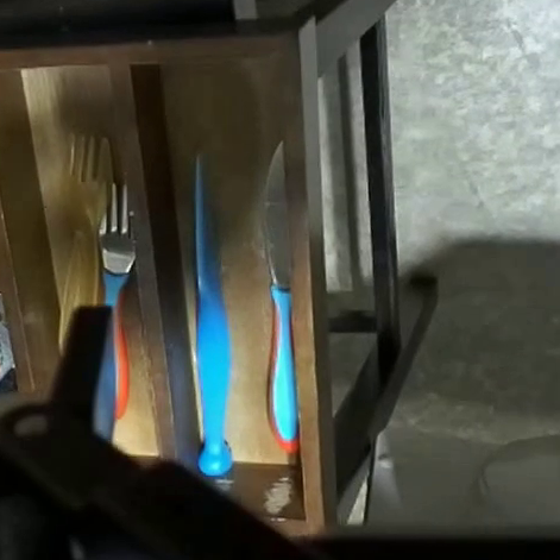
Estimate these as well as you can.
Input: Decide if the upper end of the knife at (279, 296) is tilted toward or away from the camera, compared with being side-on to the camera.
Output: toward
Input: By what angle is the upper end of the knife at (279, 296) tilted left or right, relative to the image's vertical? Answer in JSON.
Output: {"direction": "left", "degrees": 2}
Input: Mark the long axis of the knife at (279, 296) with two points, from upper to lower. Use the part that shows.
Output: (274, 144) and (285, 452)
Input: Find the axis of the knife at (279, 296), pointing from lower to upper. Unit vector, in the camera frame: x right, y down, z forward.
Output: [-0.03, -0.98, -0.21]
